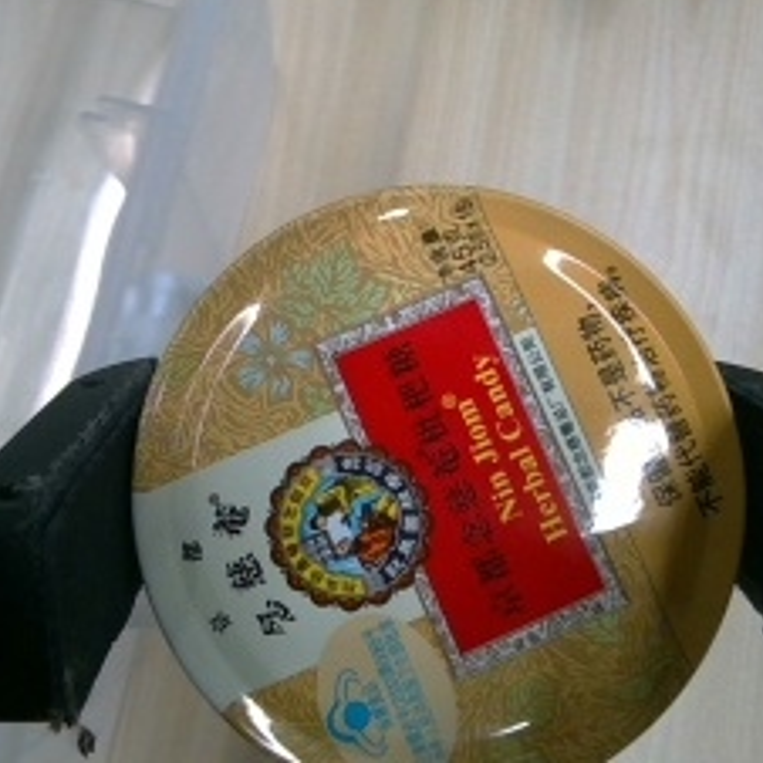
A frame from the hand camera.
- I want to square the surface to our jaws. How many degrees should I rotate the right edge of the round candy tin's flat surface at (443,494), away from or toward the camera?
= 0°.
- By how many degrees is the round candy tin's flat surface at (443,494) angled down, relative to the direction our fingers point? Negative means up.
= -22
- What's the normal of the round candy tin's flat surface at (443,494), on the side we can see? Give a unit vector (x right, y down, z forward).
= (0.03, -0.04, -1.00)
